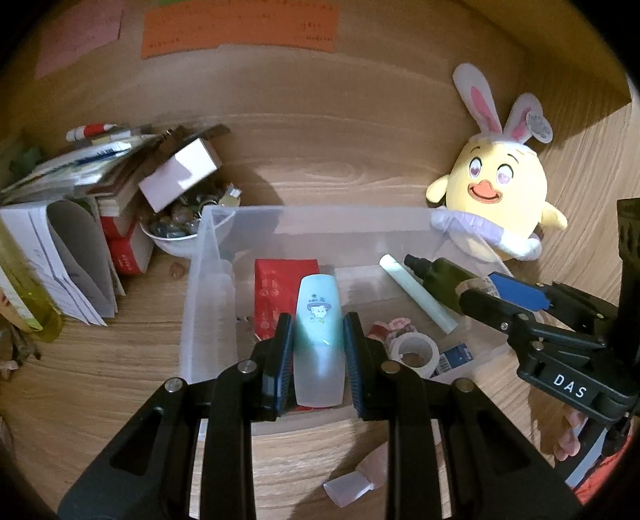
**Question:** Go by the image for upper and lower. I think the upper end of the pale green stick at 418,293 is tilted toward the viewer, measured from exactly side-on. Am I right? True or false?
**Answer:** false

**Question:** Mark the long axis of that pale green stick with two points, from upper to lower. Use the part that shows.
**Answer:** 382,257 and 452,329

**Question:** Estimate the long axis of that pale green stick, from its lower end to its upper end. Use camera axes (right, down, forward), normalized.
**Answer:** x=-0.49, y=-0.62, z=0.62

